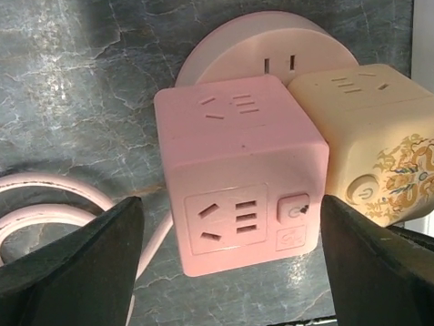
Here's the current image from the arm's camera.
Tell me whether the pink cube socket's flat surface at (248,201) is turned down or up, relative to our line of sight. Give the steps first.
Normal (right, down, forward): (0.23, 0.50, -0.84)
Result: Down

